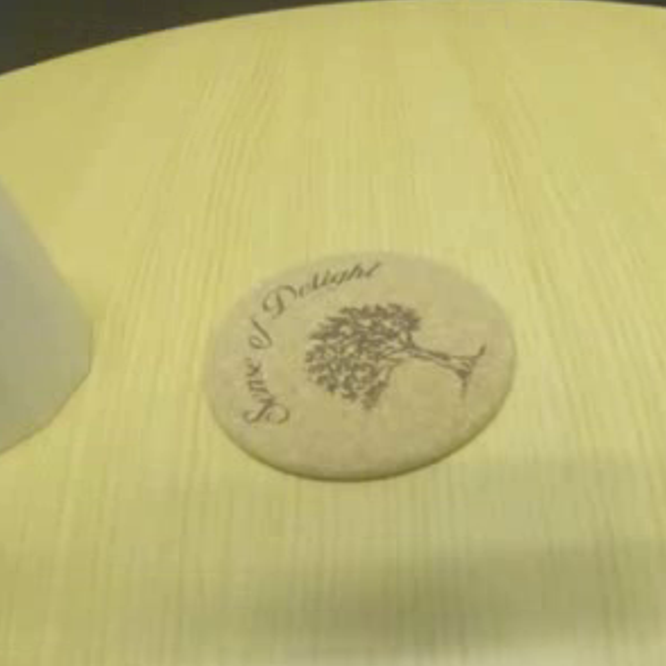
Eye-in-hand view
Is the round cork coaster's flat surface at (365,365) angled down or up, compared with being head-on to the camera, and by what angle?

up by 41°

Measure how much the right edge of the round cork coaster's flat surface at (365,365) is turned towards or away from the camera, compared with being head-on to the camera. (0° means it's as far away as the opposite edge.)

towards the camera by 8°

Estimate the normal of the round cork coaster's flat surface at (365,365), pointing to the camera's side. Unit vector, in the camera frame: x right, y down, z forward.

x=-0.14, y=-0.69, z=-0.71

